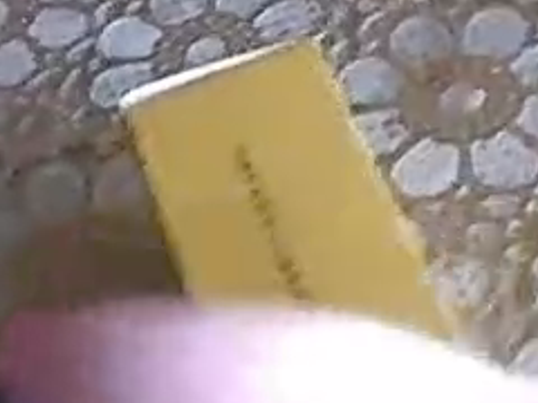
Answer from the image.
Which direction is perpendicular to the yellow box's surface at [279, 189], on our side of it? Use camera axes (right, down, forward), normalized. [-0.26, -0.61, -0.75]
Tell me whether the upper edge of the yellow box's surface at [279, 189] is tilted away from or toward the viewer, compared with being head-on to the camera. Away from the viewer
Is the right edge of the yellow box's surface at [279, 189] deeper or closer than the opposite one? Closer
